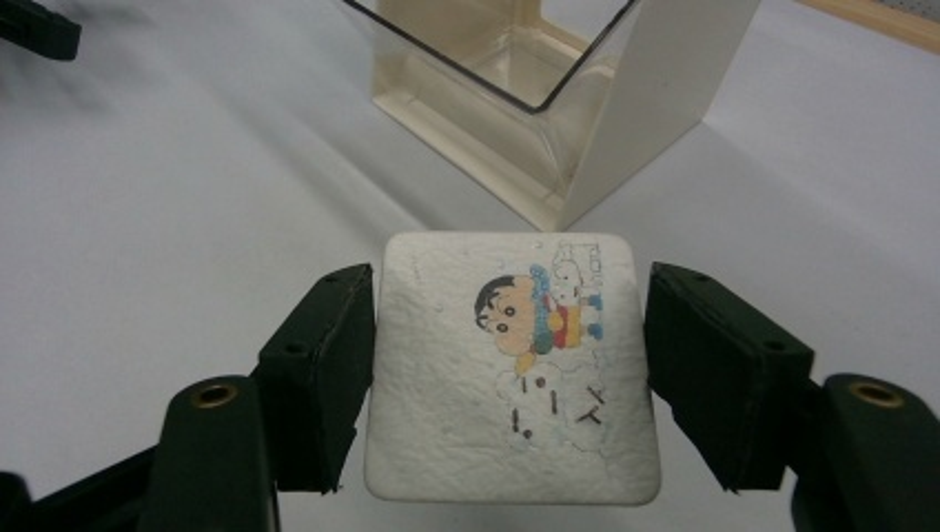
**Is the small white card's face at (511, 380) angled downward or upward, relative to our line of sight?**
up

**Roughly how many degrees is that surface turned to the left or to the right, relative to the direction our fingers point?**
left by 4°

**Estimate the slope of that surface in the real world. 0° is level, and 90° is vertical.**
12°

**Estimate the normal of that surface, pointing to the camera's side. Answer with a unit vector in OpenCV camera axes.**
x=-0.04, y=-0.39, z=-0.92

